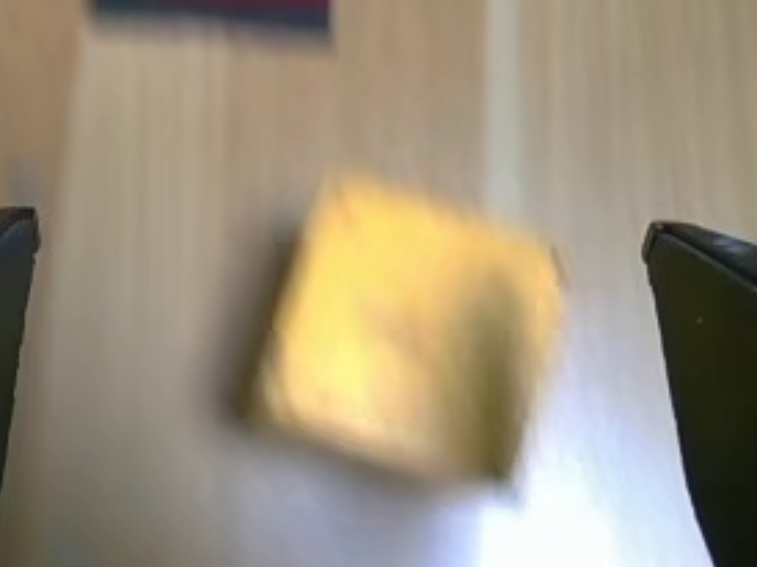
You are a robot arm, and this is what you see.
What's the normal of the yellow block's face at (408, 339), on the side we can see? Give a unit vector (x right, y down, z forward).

(0.13, -0.28, -0.95)

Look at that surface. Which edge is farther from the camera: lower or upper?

The upper edge.

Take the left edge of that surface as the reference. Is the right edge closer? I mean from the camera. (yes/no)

No.

